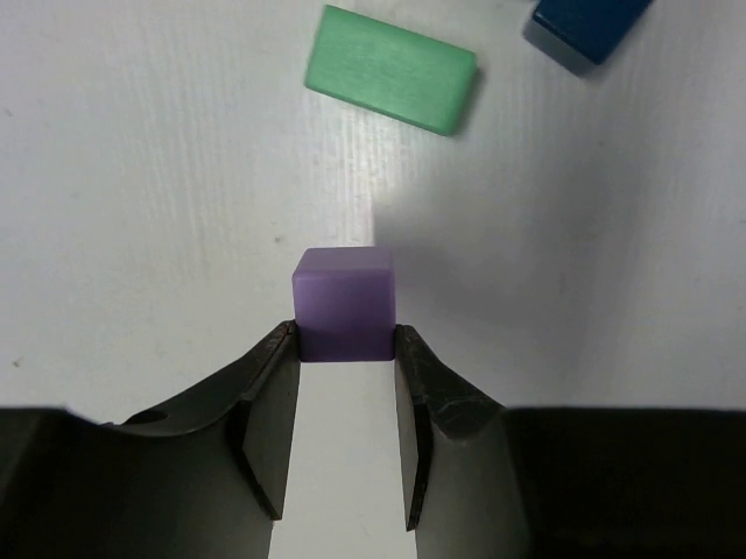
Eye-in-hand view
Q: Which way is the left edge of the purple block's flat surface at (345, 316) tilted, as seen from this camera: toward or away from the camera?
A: away
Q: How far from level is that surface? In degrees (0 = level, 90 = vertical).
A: 7°
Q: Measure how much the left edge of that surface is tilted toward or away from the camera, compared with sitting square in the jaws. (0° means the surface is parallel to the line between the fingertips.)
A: 5° away
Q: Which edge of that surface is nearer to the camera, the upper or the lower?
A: upper
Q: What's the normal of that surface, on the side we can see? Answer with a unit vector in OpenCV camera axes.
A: [-0.08, 0.32, -0.94]
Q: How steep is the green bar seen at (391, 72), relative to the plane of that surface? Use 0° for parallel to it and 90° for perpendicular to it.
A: 7°
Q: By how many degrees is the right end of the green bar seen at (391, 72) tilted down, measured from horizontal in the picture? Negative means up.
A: 20
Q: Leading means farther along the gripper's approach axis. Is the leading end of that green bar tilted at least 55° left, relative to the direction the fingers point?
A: yes
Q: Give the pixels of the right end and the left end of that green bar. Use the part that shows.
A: (467, 101) and (313, 43)
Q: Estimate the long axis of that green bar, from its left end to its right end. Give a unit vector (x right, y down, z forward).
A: [0.92, 0.38, -0.07]
